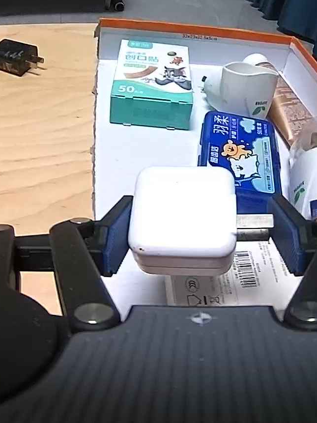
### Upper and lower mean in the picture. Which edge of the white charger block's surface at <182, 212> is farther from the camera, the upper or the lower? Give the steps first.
Normal (right, down, forward): (-0.10, -0.56, -0.82)
Result: upper

